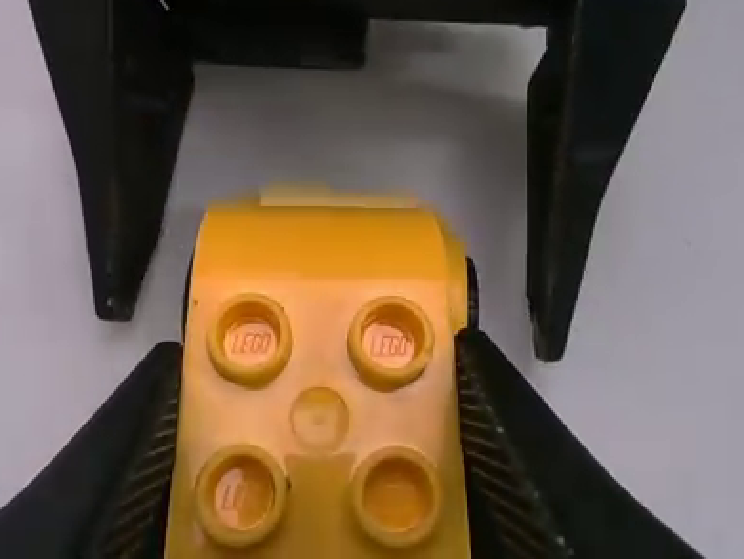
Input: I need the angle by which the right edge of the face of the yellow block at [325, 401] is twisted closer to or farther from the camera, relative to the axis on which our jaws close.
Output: farther from the camera by 1 degree
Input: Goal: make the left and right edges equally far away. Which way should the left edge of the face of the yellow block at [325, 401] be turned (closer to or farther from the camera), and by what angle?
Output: turn it farther from the camera by 1 degree
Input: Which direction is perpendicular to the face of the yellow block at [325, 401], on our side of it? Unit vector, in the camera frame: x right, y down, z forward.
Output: [0.08, -0.27, -0.96]
